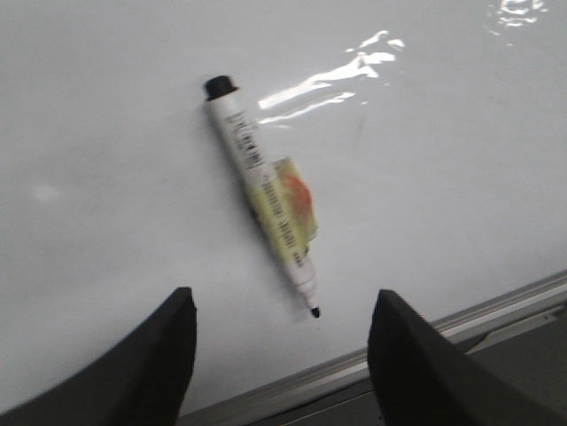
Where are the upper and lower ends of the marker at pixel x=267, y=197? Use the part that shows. x=215, y=77 and x=319, y=316
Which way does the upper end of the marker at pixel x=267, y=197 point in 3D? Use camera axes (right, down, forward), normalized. [-0.36, -0.84, -0.40]
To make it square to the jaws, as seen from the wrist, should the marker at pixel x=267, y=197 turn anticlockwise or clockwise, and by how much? Turn it 24 degrees clockwise
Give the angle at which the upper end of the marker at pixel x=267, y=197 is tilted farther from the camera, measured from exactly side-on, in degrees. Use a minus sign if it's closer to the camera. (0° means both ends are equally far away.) -23
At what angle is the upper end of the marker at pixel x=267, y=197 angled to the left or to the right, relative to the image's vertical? 24 degrees left
